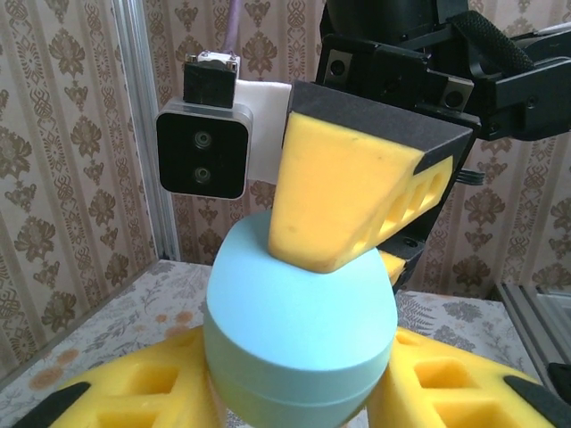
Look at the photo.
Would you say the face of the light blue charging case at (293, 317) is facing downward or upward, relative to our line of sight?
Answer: upward
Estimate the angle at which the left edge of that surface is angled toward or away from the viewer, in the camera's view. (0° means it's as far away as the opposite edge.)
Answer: 9 degrees toward the viewer
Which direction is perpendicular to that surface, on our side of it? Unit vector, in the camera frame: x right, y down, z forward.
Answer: (0.11, -0.80, -0.59)
